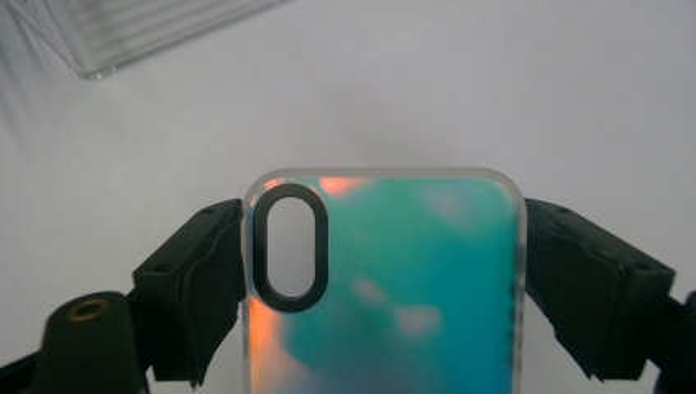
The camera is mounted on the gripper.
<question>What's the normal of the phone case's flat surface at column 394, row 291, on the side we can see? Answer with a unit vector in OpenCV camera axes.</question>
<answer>[-0.02, 0.07, -1.00]</answer>
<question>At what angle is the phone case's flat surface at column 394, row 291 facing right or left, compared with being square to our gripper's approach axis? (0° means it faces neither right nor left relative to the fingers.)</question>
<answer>Left by 2°</answer>
